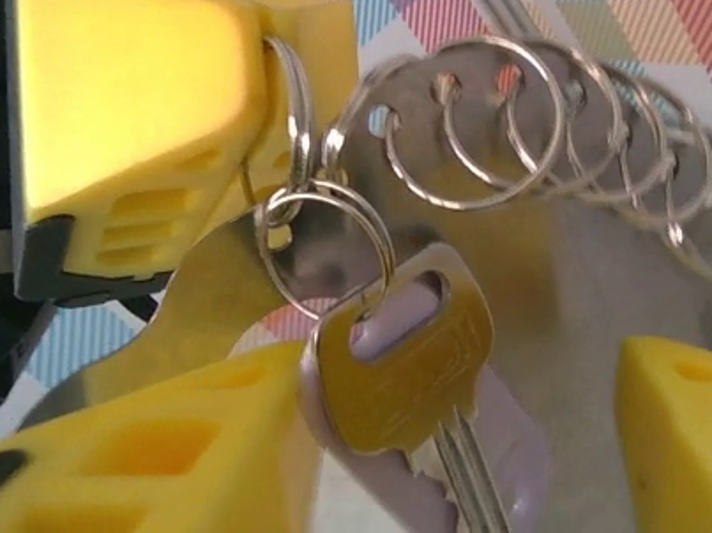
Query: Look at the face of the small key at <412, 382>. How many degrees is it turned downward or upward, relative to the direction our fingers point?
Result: Upward by 21°
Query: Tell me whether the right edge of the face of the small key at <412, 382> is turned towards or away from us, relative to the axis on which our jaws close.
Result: Away from us
